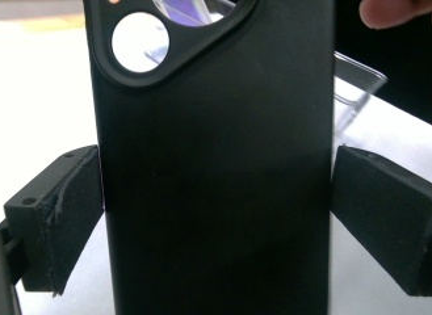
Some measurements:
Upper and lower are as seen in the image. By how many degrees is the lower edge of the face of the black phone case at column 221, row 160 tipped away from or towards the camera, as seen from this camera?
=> away from the camera by 2 degrees
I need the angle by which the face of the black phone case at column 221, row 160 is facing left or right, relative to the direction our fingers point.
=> right by 1 degree
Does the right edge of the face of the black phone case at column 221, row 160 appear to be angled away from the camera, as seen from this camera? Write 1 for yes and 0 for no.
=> 1
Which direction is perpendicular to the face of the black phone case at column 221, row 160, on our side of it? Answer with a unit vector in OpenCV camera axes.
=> x=0.12, y=0.02, z=-0.99
